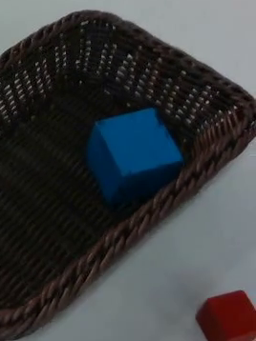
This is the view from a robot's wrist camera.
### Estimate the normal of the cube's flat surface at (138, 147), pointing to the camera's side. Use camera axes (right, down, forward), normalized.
(0.23, -0.51, -0.83)

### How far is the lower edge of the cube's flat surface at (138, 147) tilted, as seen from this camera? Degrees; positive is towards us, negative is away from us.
34

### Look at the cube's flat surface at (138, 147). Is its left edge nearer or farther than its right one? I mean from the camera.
Nearer

